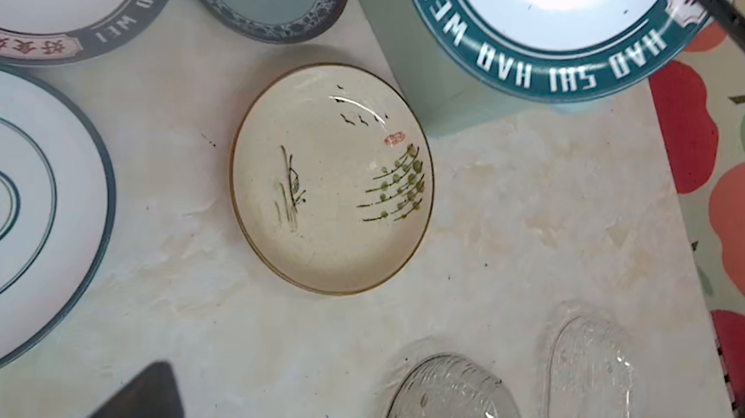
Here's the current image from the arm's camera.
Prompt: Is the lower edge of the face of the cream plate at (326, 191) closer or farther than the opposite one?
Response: Closer

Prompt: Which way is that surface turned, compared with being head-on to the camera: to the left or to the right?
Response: Right

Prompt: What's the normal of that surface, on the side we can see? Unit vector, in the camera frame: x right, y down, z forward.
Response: (0.45, -0.14, -0.88)

